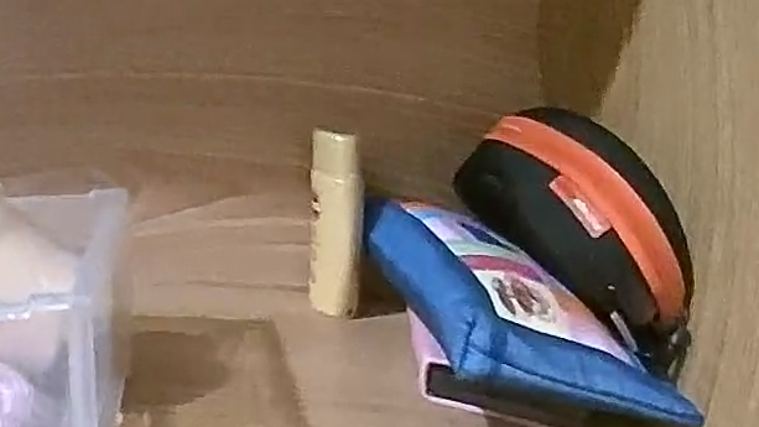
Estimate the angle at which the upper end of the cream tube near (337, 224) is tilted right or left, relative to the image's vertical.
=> Right by 2°
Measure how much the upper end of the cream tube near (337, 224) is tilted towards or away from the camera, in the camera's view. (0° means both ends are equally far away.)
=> Towards by 13°
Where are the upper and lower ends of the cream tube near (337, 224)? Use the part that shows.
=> (338, 131) and (332, 317)
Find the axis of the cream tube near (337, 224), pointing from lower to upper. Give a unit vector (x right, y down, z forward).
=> [0.11, -0.97, -0.20]
